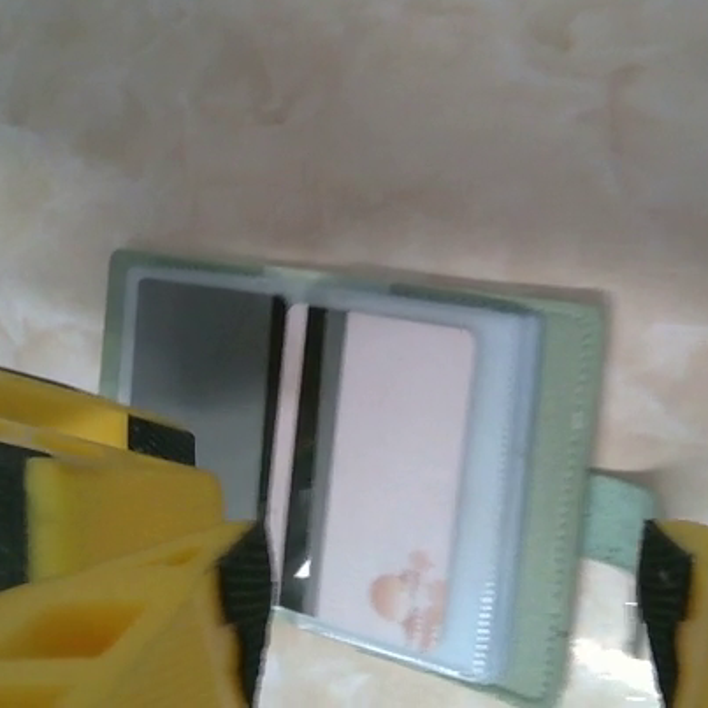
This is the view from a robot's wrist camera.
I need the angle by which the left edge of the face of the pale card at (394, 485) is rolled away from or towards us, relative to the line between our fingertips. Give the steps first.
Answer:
Normal (right, down, forward): [-0.49, 0.08, -0.87]
Line between the fingertips: [0.99, 0.00, -0.14]
Result: 21 degrees away
